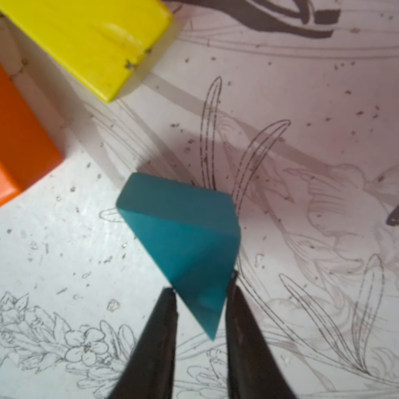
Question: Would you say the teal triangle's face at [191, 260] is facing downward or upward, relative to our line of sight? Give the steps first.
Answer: Normal (right, down, forward): (0.01, 0.42, -0.91)
Result: Down.

